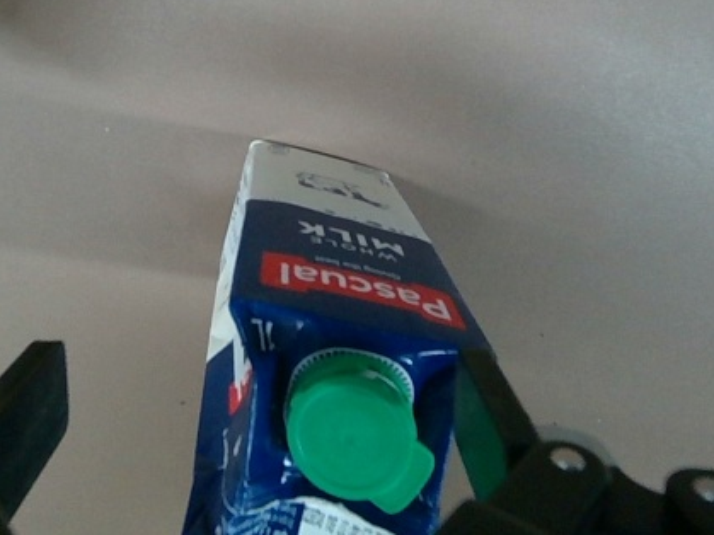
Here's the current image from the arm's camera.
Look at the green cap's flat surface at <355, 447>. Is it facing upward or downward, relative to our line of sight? Down
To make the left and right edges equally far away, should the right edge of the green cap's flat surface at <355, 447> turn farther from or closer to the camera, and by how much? Turn it 3 degrees farther from the camera
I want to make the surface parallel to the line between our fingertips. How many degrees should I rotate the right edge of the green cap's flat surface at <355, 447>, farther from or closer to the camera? Turn it 7 degrees farther from the camera
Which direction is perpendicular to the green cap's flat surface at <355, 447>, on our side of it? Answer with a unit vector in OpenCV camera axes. x=-0.04, y=0.22, z=-0.97
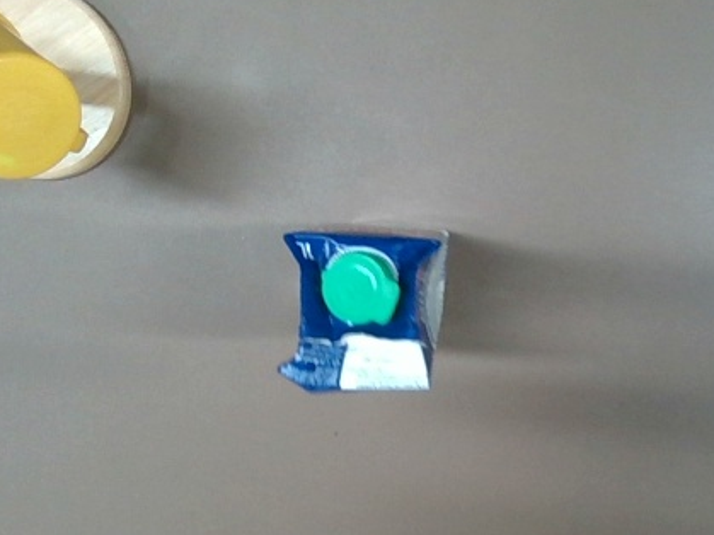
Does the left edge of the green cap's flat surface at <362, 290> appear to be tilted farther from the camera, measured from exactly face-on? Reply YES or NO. YES
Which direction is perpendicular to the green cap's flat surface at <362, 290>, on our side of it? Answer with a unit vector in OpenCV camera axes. x=-0.35, y=-0.01, z=-0.94
